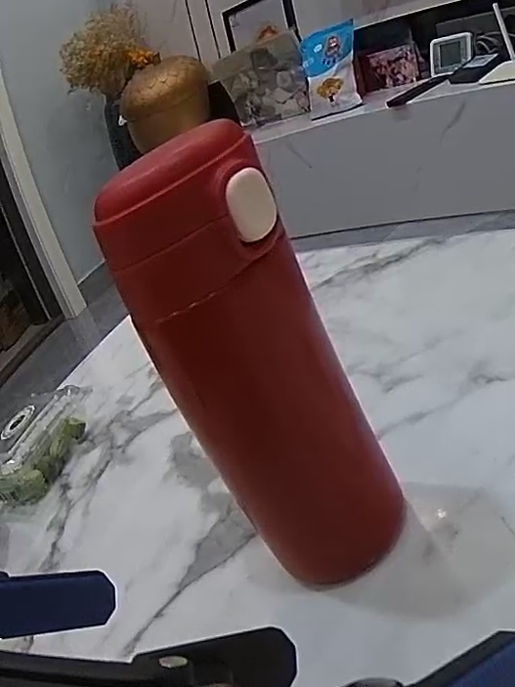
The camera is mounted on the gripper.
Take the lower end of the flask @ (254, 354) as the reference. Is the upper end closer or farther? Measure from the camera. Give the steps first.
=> Ends: upper (177, 124); lower (362, 574)
Axis, lower to upper (right, down, forward): (-0.39, -0.83, -0.40)
Result: Closer
